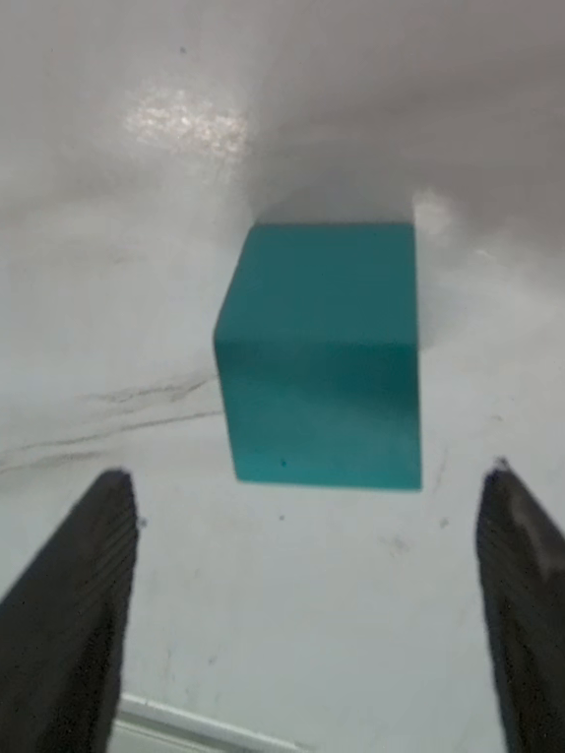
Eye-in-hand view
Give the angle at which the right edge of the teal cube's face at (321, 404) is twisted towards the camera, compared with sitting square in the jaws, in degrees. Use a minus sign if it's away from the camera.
8

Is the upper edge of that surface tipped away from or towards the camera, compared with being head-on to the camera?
towards the camera

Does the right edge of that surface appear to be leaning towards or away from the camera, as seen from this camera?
towards the camera

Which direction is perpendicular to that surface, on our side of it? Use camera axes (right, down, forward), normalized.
[-0.16, 0.67, -0.73]

